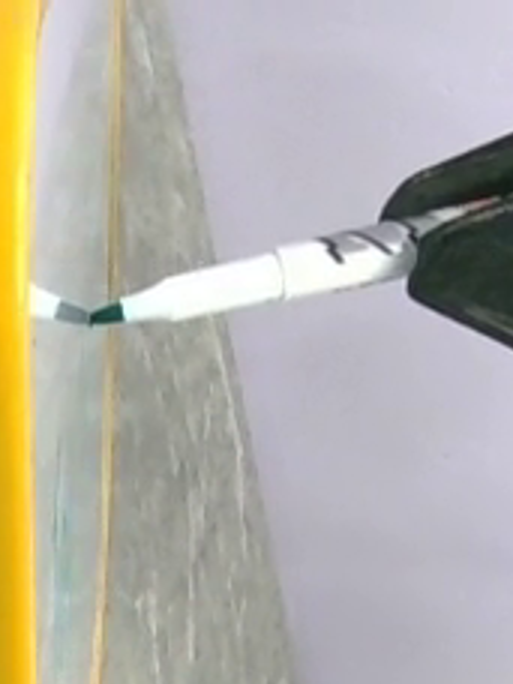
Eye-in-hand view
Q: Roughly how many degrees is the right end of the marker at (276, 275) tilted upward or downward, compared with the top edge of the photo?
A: 13 degrees up
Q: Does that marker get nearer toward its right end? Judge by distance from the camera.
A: nope
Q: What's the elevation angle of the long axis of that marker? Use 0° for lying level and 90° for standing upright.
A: 70 degrees
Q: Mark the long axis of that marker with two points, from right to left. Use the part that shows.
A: (474, 229) and (90, 319)
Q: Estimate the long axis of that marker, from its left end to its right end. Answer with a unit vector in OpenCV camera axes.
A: [0.97, -0.20, 0.15]
